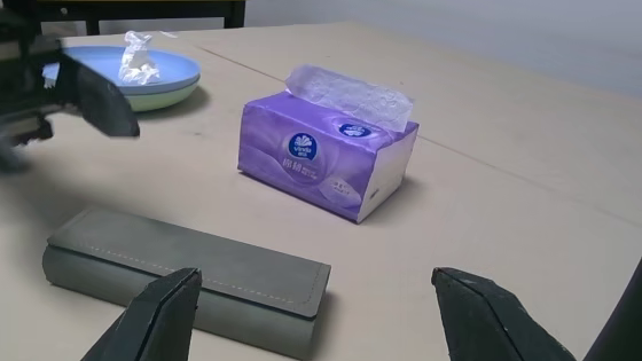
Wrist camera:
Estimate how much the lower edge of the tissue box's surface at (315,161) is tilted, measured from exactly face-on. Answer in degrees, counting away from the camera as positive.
14
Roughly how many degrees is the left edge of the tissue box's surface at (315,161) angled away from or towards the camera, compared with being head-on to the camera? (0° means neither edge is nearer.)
Away by 29 deg
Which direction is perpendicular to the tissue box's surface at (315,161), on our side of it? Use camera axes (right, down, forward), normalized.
[-0.47, 0.25, -0.85]
